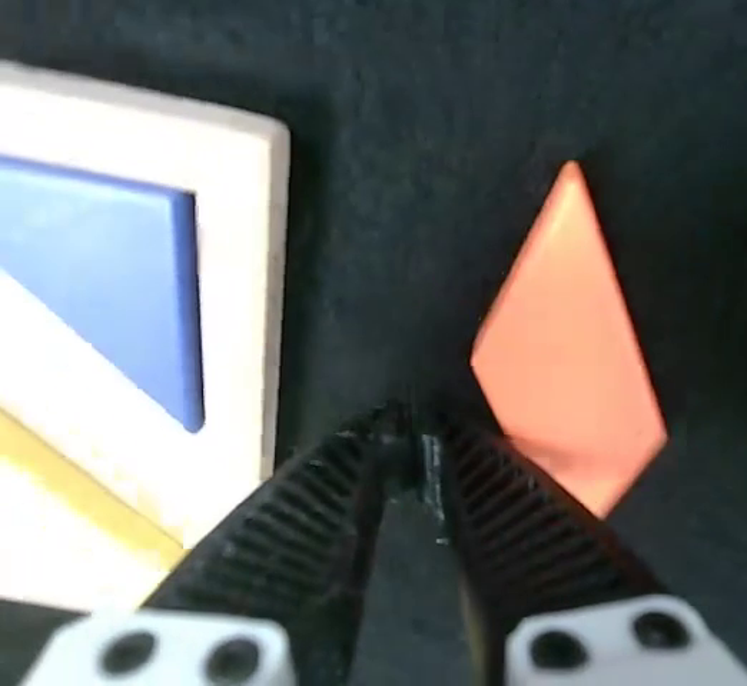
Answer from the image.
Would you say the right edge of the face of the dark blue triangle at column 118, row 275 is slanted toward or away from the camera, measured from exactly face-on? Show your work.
Normal (right, down, forward): (-0.19, 0.57, -0.80)
Result: toward
